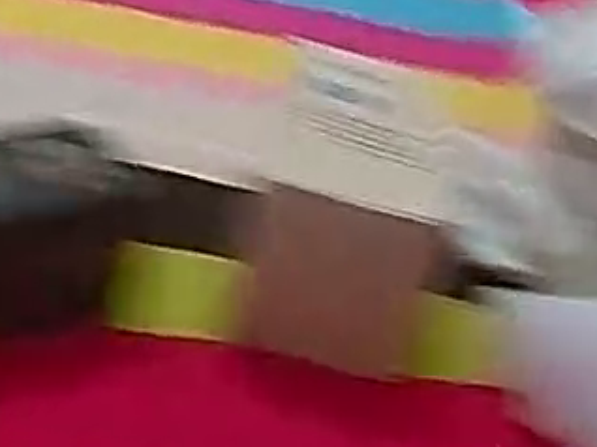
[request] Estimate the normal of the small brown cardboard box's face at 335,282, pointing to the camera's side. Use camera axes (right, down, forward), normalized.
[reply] (-0.06, 0.46, -0.89)
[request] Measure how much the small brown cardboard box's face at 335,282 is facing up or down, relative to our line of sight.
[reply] 30° down
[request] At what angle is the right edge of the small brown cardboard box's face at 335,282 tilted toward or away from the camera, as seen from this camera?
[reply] 2° toward the camera
